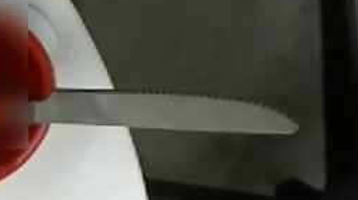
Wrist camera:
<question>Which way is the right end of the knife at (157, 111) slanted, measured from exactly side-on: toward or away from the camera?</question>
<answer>toward the camera</answer>
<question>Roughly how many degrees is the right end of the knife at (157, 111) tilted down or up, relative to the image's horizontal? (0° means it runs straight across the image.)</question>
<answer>down by 3 deg</answer>
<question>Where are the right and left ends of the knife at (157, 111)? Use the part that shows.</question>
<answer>(299, 119) and (30, 104)</answer>
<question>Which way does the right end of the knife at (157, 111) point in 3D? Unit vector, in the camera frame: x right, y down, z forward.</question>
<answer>[0.93, 0.06, -0.37]</answer>
